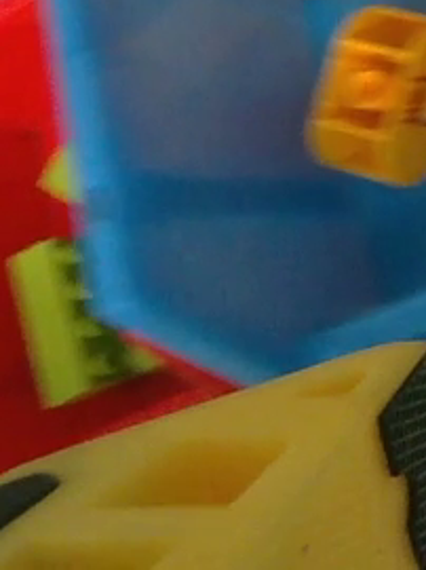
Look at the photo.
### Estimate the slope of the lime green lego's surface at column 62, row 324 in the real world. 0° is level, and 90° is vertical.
16°

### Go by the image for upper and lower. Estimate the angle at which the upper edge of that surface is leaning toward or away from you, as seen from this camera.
1° away from me

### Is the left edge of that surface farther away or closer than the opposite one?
Farther away

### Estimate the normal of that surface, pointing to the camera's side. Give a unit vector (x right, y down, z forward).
[-0.45, -0.03, -0.89]

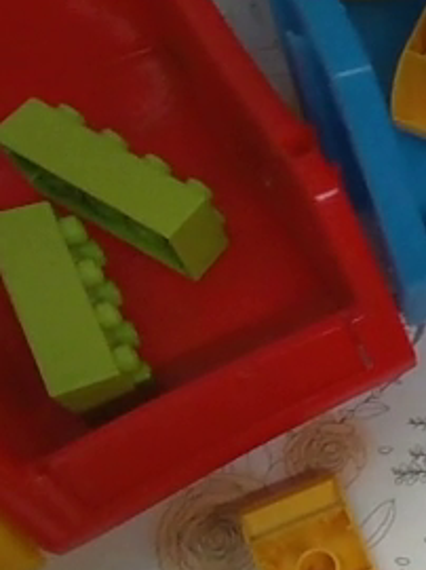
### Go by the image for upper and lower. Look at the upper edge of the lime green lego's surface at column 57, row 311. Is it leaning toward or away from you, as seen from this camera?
Away from me

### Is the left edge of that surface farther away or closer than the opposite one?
Farther away

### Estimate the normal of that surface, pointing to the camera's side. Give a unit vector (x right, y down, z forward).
[-0.18, -0.45, -0.88]

